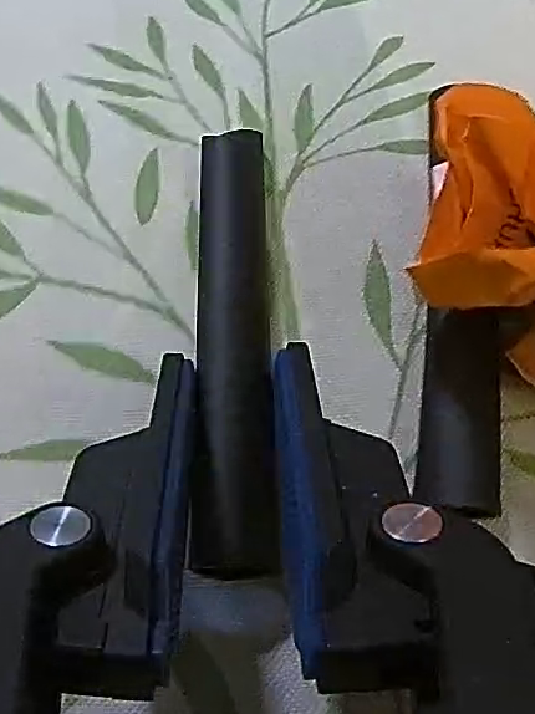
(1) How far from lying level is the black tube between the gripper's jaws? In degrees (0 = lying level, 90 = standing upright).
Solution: 0 degrees
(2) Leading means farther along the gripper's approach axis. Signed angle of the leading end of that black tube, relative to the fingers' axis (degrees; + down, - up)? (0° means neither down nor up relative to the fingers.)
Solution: -35
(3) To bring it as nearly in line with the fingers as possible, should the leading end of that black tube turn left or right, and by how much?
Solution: 0 degrees
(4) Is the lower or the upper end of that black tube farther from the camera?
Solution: Upper
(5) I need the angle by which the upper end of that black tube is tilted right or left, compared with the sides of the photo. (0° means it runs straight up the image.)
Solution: 1 degree left
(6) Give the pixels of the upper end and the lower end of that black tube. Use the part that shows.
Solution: (231, 131) and (235, 580)
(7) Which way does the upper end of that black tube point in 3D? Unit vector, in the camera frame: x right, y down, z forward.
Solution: [-0.03, -0.89, 0.45]
